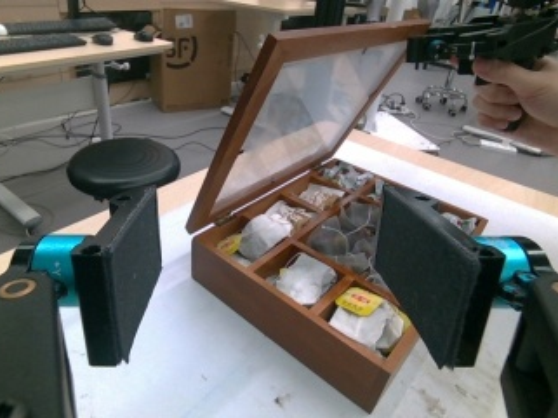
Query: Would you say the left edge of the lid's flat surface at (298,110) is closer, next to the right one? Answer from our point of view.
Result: yes
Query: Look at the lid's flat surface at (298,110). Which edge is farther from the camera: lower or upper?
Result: lower
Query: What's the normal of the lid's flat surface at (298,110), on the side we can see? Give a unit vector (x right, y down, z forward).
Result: (0.69, 0.68, -0.24)
